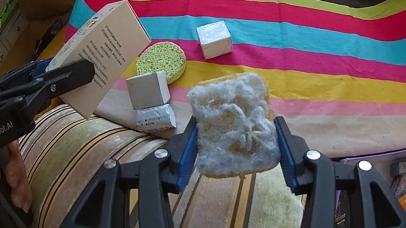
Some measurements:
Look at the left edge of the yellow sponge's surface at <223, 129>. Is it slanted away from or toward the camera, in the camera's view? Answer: Away from the camera.
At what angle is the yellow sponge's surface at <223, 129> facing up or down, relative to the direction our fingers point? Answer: 37° up.
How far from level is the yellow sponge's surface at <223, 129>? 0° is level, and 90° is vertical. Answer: 13°.
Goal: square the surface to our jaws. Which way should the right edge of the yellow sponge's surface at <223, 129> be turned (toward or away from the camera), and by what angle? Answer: Turn it 5° away from the camera.
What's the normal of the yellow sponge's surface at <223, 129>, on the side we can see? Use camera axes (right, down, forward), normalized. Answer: (-0.27, -0.16, -0.95)
